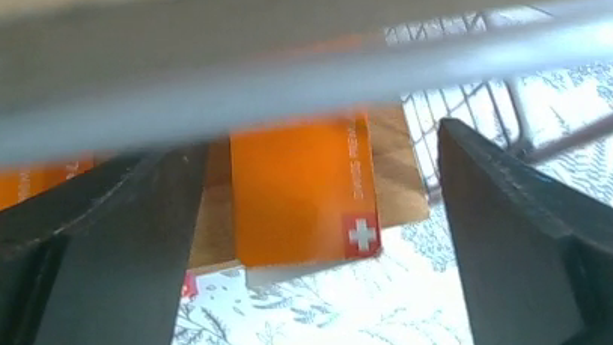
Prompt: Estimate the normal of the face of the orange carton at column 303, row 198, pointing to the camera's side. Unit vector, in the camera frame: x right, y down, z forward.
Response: [0.07, -0.19, -0.98]

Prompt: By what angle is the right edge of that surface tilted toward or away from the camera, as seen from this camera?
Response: 4 deg away

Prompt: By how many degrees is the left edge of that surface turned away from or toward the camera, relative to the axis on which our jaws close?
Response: 6 deg toward

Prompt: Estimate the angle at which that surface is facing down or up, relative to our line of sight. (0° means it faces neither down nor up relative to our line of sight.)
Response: 9 deg up

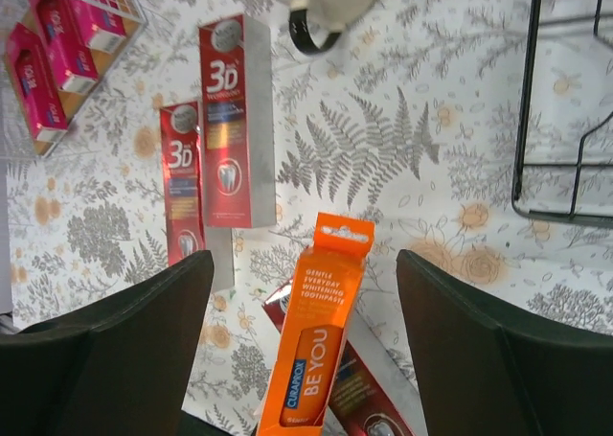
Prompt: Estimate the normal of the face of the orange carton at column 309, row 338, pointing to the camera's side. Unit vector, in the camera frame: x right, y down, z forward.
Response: [0.02, 0.25, -0.97]

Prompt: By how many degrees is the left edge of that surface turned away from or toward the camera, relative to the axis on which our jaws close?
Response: 1 deg toward

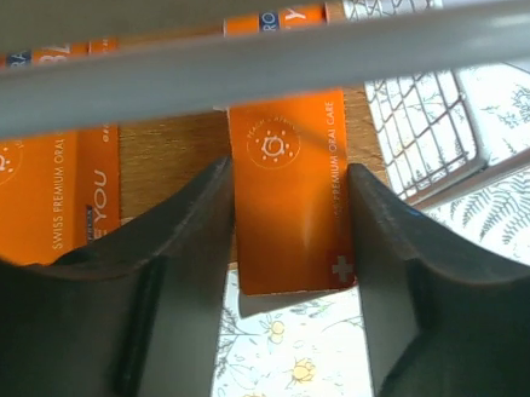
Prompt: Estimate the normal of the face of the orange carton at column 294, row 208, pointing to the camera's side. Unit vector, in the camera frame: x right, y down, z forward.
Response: [-0.05, -0.08, -1.00]

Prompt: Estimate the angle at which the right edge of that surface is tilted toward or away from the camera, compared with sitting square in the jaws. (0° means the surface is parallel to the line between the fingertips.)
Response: 1 deg away

